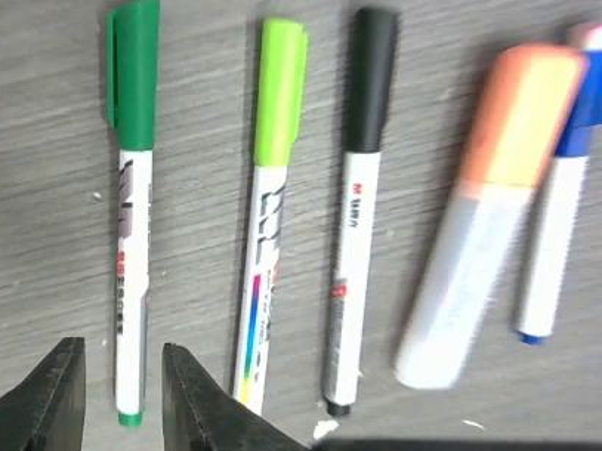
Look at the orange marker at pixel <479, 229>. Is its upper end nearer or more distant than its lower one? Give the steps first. Ends: upper <546, 44>; lower <420, 390>
Axis, lower to upper (right, down, forward): [0.20, -0.94, -0.28]
Result: Nearer
